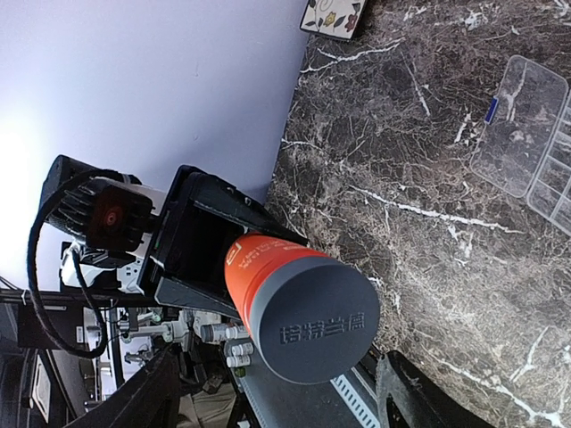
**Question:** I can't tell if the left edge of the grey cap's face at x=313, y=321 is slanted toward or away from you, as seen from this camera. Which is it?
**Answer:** toward

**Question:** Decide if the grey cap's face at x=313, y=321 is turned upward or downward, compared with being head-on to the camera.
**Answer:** down

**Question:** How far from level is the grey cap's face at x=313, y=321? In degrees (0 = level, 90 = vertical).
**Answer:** 76°

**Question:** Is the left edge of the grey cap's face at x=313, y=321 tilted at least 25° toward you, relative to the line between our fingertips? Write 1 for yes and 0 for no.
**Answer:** 0

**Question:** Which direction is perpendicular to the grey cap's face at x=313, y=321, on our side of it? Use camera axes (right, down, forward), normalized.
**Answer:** [0.27, 0.08, -0.96]

